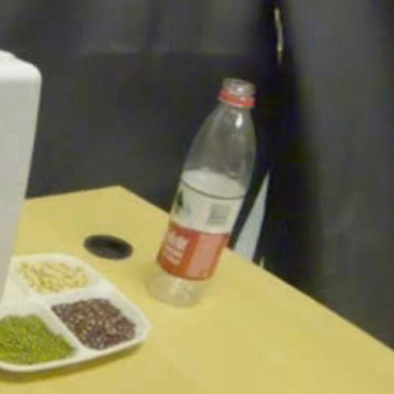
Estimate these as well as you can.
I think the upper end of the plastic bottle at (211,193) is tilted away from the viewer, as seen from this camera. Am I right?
no
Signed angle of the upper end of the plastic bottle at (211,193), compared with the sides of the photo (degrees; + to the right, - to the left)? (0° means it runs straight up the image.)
17
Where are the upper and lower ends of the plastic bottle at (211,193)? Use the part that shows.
(239,79) and (168,303)
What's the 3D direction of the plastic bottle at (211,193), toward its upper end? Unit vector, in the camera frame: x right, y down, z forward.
x=0.28, y=-0.94, z=-0.22
